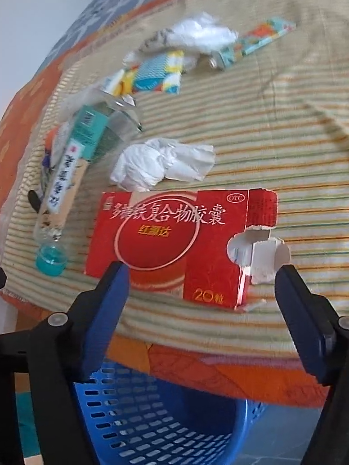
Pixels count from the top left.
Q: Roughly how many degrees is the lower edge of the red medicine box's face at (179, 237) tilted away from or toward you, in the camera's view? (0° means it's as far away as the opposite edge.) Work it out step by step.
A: Normal (right, down, forward): [-0.52, -0.18, -0.83]
Result: Toward by 11 degrees.
